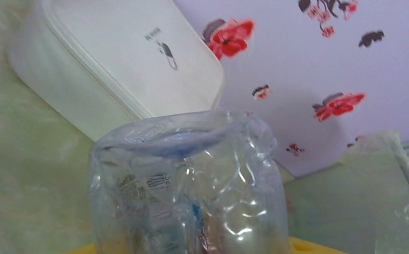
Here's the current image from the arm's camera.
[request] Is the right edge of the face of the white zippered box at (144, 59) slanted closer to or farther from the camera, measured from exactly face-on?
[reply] farther
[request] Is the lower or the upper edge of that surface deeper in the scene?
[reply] upper
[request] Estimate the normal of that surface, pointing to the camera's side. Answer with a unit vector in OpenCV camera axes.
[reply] [0.75, -0.41, -0.52]
